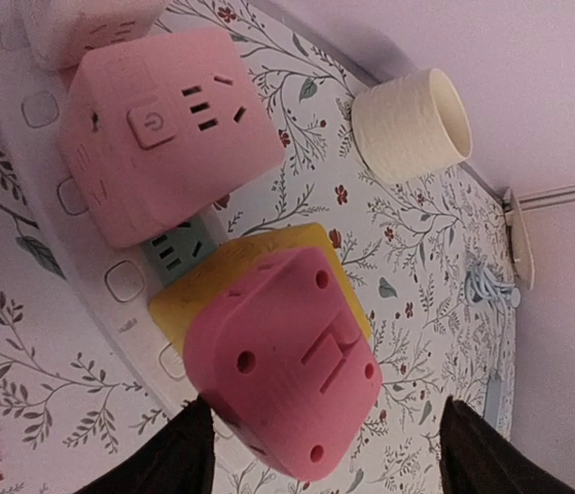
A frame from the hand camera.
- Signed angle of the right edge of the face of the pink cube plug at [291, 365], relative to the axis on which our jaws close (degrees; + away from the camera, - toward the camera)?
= 49
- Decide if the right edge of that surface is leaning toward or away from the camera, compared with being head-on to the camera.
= away from the camera
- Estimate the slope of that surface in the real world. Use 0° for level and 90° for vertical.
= 2 degrees
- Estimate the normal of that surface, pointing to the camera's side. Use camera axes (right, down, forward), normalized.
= (0.67, -0.12, -0.73)
